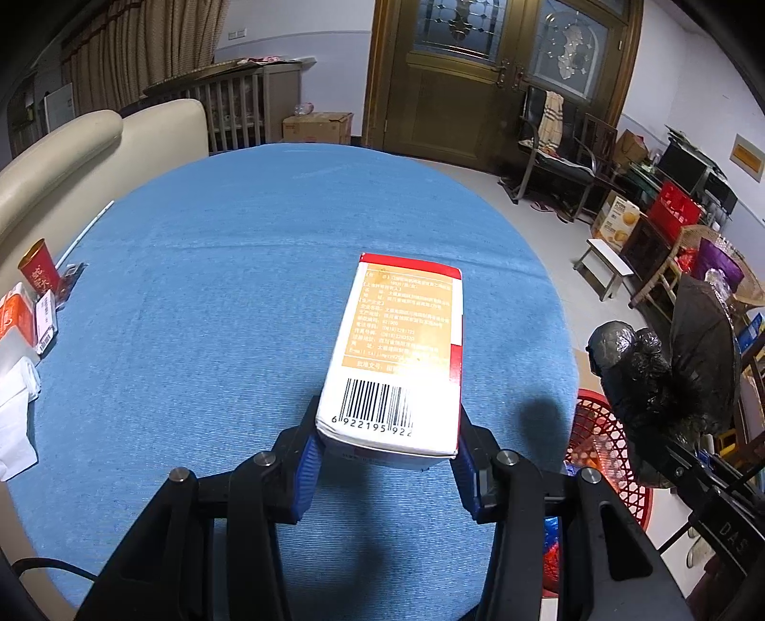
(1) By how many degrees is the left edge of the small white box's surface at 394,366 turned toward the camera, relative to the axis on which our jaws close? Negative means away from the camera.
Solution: 2
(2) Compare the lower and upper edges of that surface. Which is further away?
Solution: The upper edge
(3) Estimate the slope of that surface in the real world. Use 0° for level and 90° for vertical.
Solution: 8 degrees
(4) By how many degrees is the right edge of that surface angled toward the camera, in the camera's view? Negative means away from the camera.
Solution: -5
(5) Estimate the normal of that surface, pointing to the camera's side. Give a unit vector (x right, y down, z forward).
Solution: [0.05, -0.56, -0.83]
